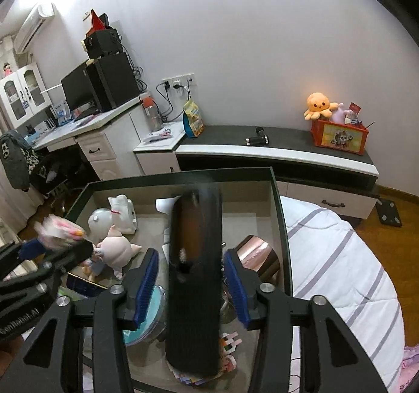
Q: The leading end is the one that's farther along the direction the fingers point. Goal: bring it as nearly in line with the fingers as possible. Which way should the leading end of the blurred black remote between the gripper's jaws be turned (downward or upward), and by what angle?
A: Turn it downward by 36°.
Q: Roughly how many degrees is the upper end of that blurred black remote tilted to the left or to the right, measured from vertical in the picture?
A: To the right by 1°.
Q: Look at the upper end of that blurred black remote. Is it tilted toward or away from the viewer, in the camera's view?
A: Away from the viewer.
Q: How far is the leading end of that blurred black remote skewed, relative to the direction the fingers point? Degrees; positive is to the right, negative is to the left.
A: 2
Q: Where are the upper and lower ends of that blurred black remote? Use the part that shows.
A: (196, 182) and (192, 377)
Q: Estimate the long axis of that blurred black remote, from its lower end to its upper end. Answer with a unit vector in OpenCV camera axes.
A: (-0.04, -0.74, 0.67)
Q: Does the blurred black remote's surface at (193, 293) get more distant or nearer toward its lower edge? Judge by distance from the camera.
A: Nearer.
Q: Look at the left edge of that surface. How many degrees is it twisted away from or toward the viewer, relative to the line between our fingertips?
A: Away from the viewer by 5°.
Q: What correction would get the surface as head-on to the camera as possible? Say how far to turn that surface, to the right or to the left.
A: Turn it to the right by 4°.
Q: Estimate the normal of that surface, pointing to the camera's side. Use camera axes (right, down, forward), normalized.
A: (-0.01, -0.68, -0.74)
